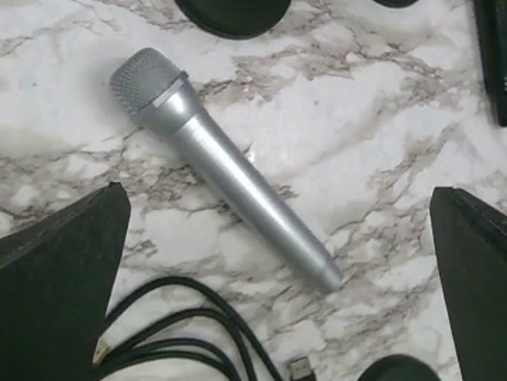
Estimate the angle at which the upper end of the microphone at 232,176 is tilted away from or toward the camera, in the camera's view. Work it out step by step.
Ends: upper 126,61; lower 336,289
Axis, lower to upper (right, down, forward): [-0.63, -0.69, -0.36]
Result: 20° toward.
